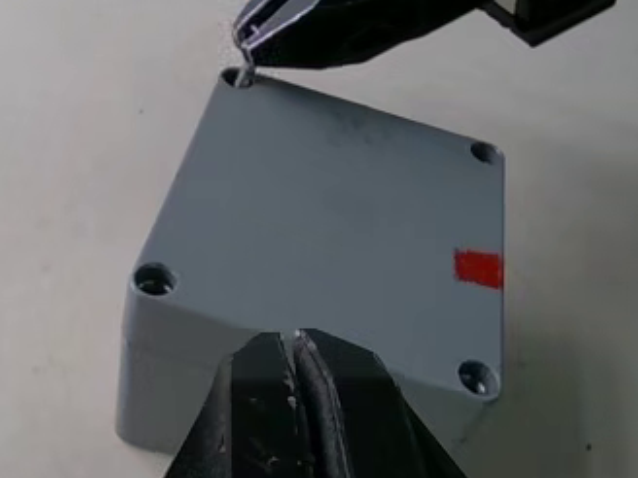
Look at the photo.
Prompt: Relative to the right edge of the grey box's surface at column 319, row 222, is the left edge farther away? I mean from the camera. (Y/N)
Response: N

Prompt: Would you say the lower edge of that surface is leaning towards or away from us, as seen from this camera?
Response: Towards.

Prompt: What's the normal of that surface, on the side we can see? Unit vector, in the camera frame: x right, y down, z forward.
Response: [0.26, -0.64, -0.73]

